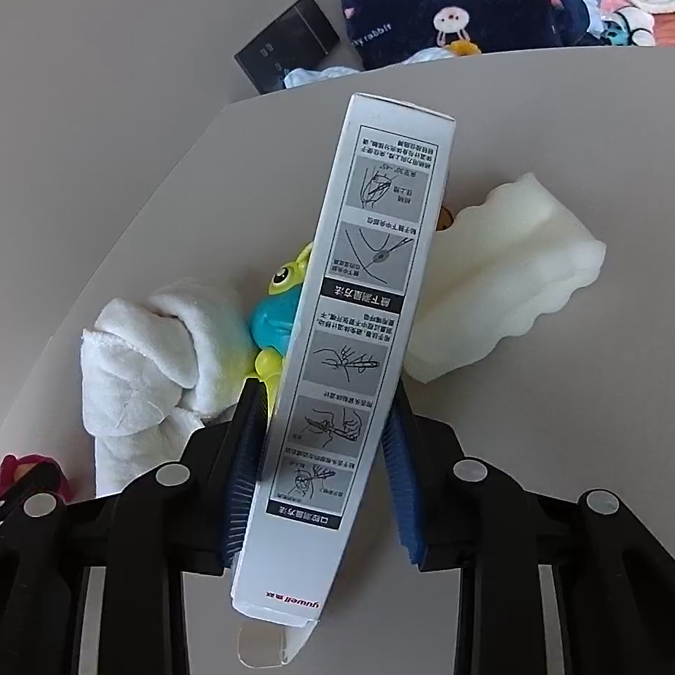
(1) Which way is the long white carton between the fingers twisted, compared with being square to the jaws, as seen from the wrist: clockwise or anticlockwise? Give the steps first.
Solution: Ends: upper (405, 102); lower (267, 621)
Axis, lower to upper (right, down, forward): [0.24, -0.96, -0.15]
Fingers: [-0.03, -0.38, 0.92]
Result: Clockwise
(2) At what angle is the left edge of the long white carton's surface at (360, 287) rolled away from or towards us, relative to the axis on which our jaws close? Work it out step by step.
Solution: Normal (right, down, forward): [-0.04, 0.18, -0.98]
Line between the fingertips: [1.00, 0.00, 0.04]
Result: Away by 4 degrees
